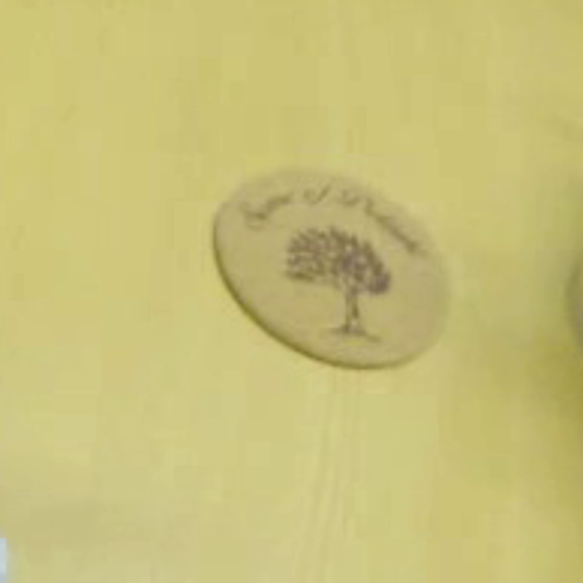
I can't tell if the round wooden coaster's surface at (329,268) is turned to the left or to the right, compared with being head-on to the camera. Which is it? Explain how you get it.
Normal (right, down, forward): [0.36, -0.59, -0.72]
Result: to the right
